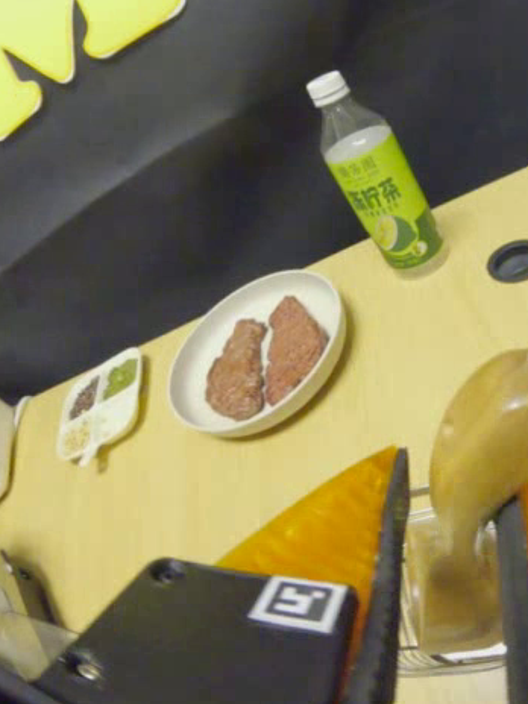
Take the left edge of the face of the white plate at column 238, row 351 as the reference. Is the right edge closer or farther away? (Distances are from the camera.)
Closer
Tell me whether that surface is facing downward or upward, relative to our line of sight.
Upward
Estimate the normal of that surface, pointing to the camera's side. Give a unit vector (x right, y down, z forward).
x=-0.62, y=-0.56, z=-0.55
